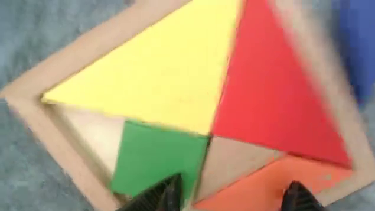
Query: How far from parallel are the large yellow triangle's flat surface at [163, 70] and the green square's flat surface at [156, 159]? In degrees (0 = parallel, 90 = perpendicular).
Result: 1°
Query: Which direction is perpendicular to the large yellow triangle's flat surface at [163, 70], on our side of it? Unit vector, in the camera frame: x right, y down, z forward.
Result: (0.05, 0.16, -0.99)
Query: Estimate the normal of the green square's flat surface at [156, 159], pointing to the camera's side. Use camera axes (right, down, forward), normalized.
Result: (0.04, 0.18, -0.98)
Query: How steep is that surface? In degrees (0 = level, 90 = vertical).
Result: 3°
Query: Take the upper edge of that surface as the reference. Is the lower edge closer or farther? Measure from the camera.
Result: farther
